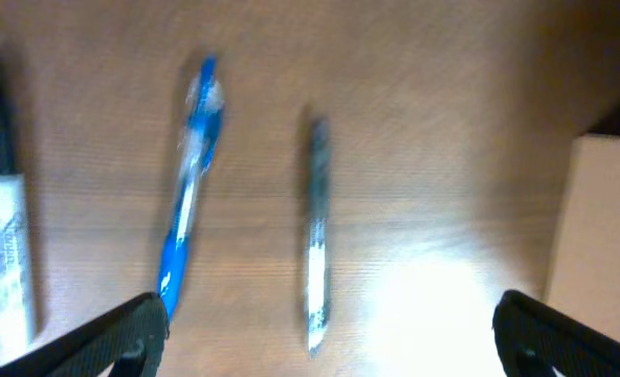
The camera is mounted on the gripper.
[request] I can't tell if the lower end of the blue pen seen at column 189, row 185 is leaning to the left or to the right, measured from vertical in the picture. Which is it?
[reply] Left.
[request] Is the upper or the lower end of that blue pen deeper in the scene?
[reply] Lower.
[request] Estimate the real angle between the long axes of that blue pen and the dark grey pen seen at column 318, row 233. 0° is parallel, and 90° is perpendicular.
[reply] 15°.
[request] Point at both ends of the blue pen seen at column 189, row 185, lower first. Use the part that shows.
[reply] column 162, row 318 and column 216, row 57
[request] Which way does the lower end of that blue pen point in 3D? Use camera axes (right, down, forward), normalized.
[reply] (-0.26, 0.94, 0.21)
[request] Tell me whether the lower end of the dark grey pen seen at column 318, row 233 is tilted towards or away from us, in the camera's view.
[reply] Away.
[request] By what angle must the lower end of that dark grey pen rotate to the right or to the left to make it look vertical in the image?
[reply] 0°.
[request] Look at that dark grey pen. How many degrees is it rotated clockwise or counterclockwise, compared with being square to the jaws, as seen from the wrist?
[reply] CW by 1°.
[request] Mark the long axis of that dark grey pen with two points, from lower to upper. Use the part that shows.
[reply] column 317, row 357 and column 319, row 118
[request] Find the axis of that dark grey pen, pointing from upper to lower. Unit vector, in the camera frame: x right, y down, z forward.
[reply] (0.00, 0.97, 0.25)
